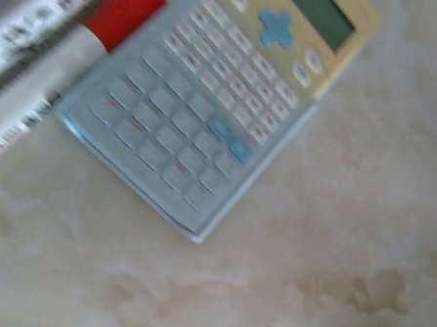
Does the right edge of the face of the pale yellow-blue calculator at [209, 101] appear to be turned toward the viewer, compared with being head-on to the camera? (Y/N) N
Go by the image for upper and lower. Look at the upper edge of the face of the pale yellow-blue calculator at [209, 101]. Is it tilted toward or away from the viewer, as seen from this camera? Away from the viewer
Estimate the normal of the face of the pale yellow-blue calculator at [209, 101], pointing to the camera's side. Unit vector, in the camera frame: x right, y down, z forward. [0.33, -0.19, -0.92]
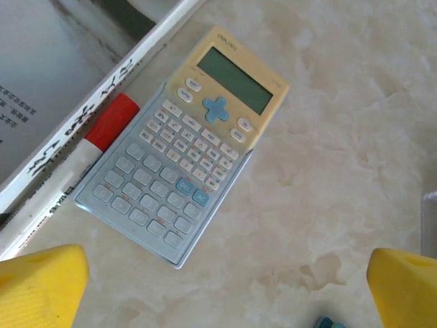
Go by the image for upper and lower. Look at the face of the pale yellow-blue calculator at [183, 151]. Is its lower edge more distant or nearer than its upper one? Nearer
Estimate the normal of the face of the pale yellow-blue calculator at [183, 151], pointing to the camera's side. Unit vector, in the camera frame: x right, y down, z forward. [0.30, -0.16, -0.94]
